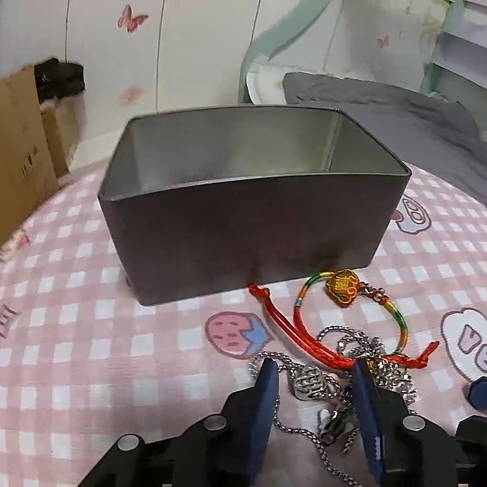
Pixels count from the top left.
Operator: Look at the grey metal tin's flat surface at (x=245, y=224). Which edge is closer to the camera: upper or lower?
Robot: upper
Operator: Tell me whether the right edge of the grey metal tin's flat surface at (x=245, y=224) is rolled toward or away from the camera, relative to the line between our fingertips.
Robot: away
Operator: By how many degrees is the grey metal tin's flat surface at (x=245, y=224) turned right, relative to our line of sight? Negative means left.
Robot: 16
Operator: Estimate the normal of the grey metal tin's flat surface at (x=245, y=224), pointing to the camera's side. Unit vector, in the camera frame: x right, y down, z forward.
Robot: x=0.21, y=0.69, z=-0.70
